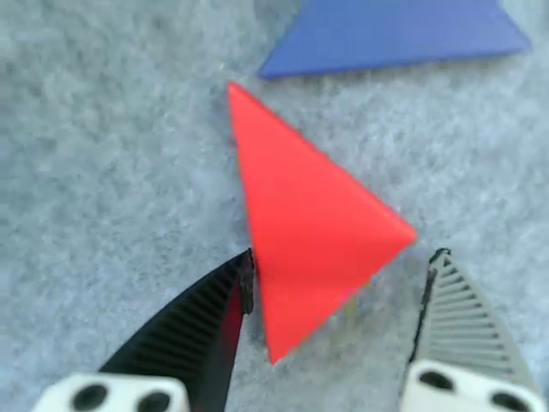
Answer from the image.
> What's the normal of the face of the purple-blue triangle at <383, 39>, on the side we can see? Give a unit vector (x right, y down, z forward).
[-0.01, 0.46, -0.89]
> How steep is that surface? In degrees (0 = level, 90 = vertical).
2 degrees.
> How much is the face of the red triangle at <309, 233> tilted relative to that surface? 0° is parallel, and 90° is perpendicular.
8 degrees.
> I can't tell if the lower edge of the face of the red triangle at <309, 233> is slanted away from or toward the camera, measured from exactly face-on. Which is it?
Away.
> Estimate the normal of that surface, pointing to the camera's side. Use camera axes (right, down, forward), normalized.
[-0.11, 0.37, -0.92]
